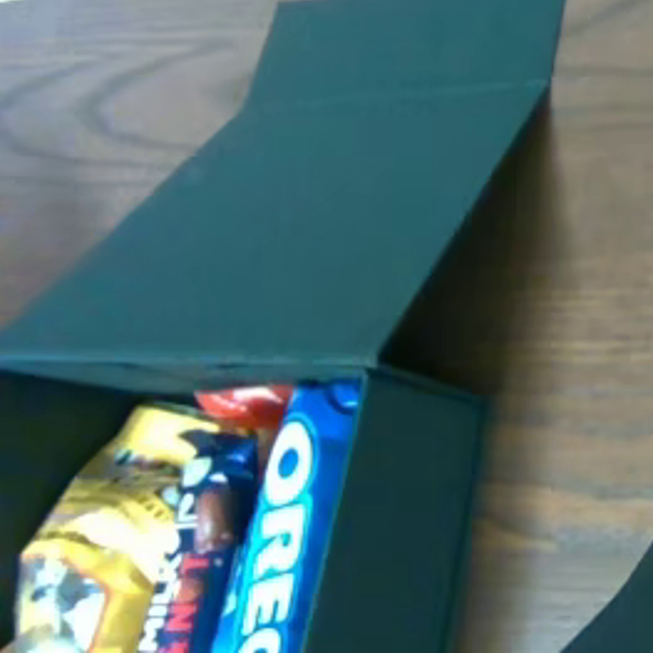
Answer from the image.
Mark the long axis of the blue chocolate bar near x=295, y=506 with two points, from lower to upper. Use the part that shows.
x=255, y=651 and x=331, y=378

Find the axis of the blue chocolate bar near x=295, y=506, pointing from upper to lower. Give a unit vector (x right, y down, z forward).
x=-0.21, y=0.94, z=-0.27

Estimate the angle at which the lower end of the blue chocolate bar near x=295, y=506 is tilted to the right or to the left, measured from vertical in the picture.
to the left by 16 degrees

